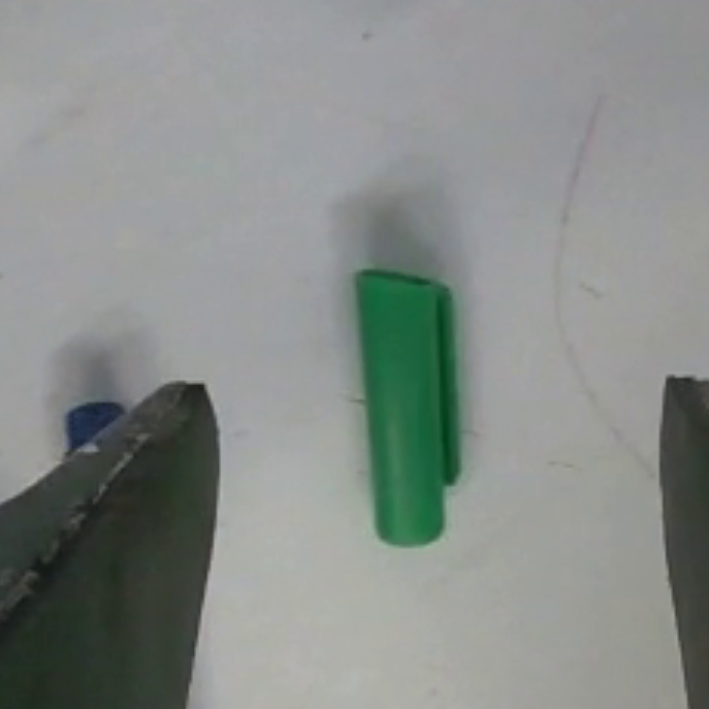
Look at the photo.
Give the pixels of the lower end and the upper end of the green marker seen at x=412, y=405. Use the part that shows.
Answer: x=412, y=543 and x=412, y=269
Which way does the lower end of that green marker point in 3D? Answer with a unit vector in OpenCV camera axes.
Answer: (0.01, 0.97, 0.23)
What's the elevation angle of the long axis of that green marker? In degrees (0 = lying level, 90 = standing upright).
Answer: 4°
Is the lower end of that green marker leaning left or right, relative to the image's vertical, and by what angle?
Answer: 0°
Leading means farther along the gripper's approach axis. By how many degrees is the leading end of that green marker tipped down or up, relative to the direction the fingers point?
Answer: Up by 49°
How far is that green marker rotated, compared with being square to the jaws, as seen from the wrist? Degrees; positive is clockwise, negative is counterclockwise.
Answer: 1
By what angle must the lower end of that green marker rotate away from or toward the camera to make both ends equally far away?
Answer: Turn it toward the camera by 15°
